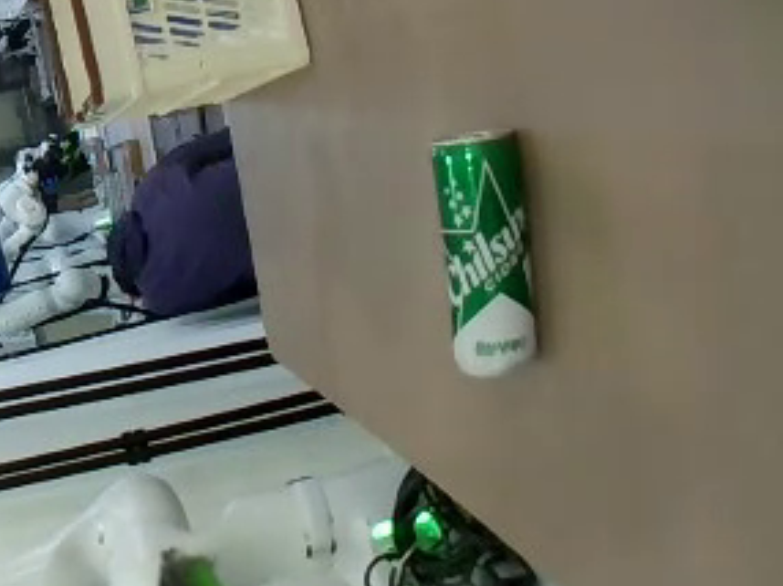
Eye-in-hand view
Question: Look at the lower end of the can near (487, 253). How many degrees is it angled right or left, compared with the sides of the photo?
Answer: right by 6°

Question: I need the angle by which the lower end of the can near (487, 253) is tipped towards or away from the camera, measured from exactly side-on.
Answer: away by 8°

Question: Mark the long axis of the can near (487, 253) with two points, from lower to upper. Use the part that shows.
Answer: (496, 375) and (472, 133)

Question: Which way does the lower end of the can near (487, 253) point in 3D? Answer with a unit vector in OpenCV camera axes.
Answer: [0.10, 0.98, 0.16]

